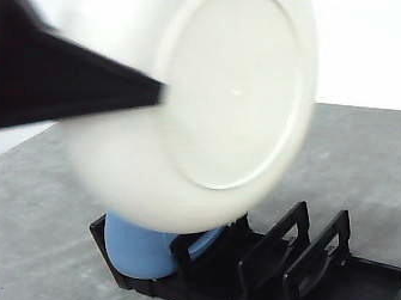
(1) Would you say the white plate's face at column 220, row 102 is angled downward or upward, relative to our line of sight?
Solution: Down.
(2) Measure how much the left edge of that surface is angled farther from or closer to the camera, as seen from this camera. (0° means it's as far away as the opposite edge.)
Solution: Closer by 35 deg.
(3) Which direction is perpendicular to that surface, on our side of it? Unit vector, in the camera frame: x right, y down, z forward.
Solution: (0.53, 0.28, -0.80)
